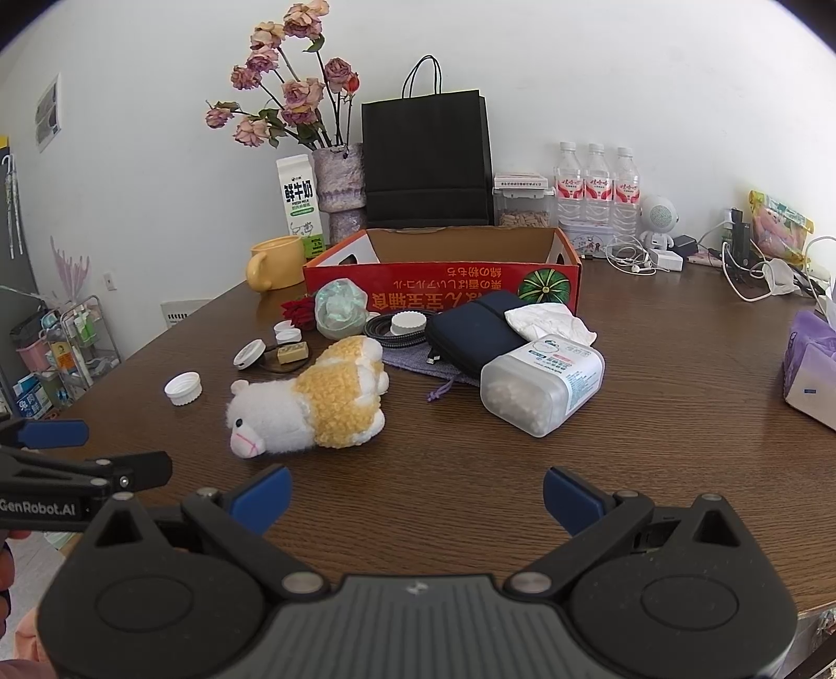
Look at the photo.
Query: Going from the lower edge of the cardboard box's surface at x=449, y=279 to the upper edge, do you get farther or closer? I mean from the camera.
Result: closer
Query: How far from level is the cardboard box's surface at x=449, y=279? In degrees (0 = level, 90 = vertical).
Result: 88 deg
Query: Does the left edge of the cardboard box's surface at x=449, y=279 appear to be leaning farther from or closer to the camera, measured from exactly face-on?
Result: farther
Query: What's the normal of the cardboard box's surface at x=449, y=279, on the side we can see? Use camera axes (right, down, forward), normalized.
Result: x=-0.21, y=0.49, z=-0.85
